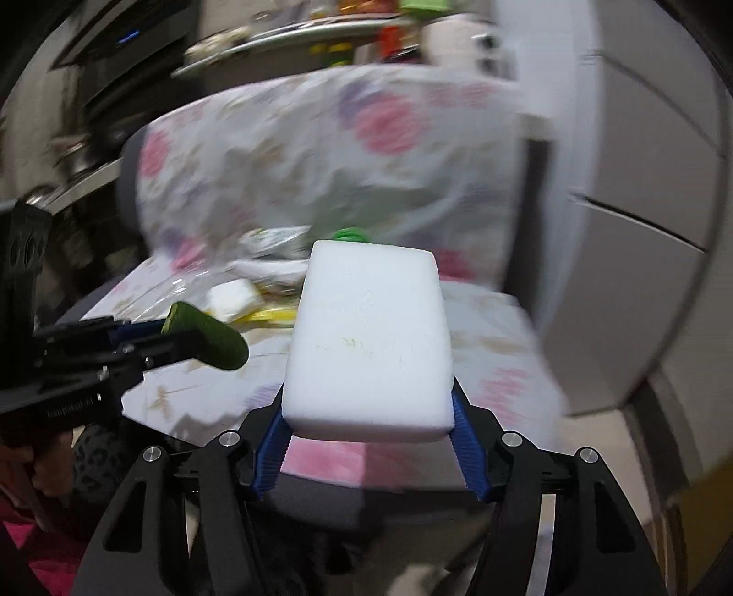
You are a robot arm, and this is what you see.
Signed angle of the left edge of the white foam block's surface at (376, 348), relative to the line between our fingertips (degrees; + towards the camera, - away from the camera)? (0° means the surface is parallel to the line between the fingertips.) 6
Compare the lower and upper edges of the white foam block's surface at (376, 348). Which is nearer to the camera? lower
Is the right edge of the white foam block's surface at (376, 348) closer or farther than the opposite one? farther
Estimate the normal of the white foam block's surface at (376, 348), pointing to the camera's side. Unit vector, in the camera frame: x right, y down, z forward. [0.09, -0.65, -0.75]
